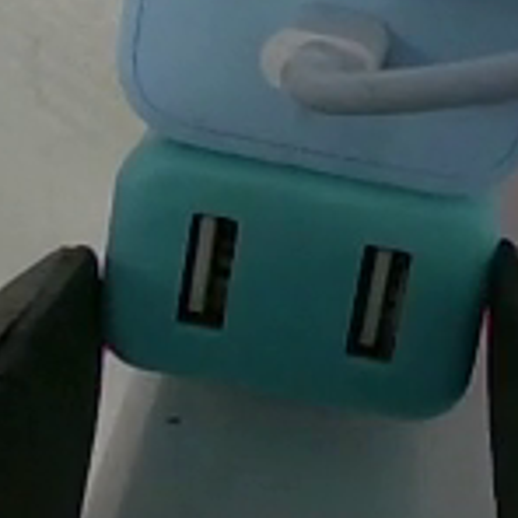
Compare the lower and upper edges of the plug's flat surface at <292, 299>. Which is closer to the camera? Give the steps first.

Normal (right, down, forward): [-0.12, 0.41, -0.90]
Result: upper

